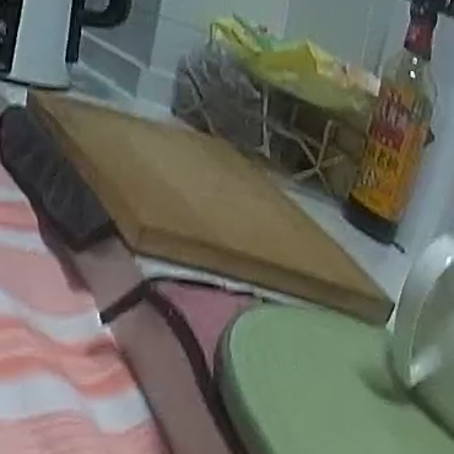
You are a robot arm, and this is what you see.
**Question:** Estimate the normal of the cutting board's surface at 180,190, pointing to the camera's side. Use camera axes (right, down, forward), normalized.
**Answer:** [0.36, -0.90, -0.26]

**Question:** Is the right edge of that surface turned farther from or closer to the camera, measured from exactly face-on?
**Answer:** Farther from the camera

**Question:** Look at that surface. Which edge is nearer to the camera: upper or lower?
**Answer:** The lower edge

